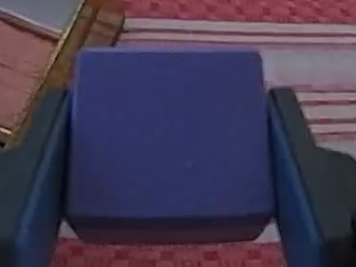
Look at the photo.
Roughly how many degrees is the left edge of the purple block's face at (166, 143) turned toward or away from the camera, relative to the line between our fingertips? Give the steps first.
Normal (right, down, forward): x=0.04, y=-0.35, z=-0.94
Line between the fingertips: x=1.00, y=0.00, z=0.04
Result: 0 degrees
